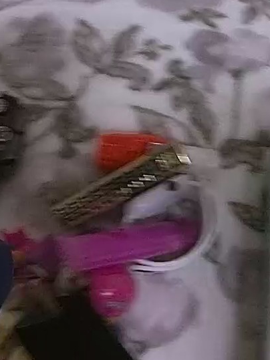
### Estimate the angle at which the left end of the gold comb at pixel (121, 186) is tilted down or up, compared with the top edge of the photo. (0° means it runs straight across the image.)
28 degrees down

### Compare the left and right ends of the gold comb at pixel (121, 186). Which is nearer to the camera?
the right end

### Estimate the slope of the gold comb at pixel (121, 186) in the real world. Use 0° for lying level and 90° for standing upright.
16 degrees

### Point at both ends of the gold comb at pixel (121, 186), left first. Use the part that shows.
(56, 219) and (186, 151)

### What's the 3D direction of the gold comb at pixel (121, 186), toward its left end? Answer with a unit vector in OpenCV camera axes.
x=-0.88, y=0.46, z=0.14

